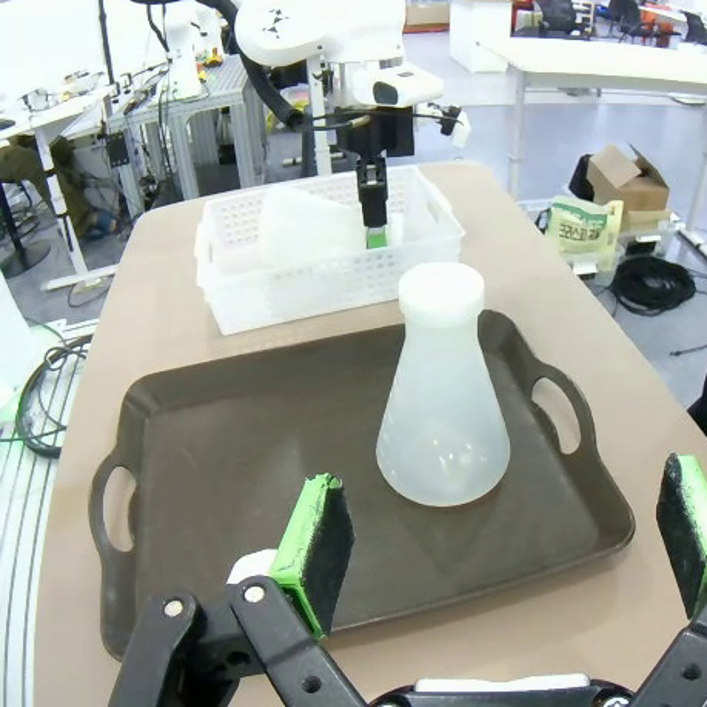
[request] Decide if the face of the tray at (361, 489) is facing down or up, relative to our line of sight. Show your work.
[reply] Normal (right, down, forward): [-0.12, -0.75, -0.66]
Result: Up
